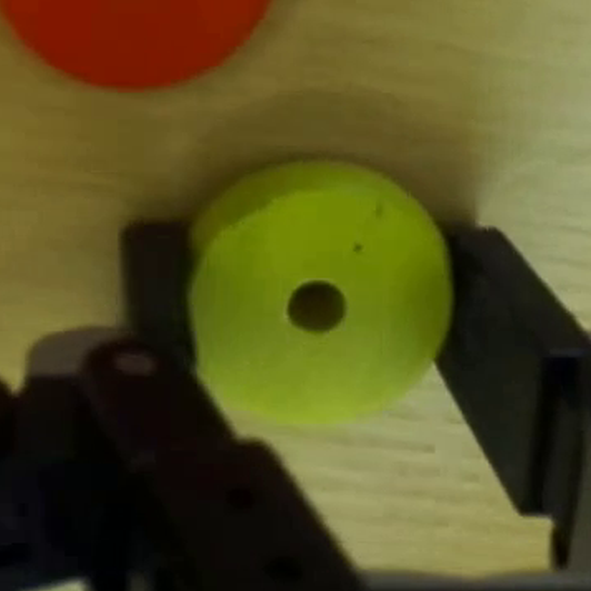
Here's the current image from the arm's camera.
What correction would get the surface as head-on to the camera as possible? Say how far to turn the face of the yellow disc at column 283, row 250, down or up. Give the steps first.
Normal (right, down, forward): [0.19, 0.35, -0.92]
Result: turn it up by 19 degrees

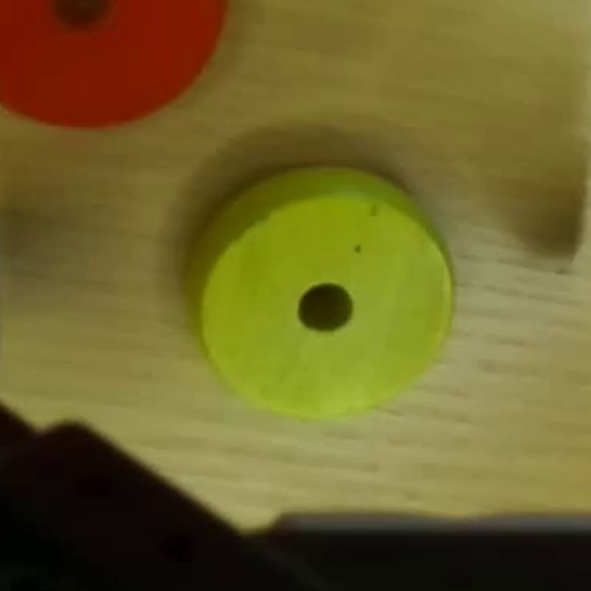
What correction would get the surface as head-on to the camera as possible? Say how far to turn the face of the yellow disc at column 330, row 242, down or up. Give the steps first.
Normal (right, down, forward): [0.16, 0.49, -0.86]
Result: turn it up by 28 degrees

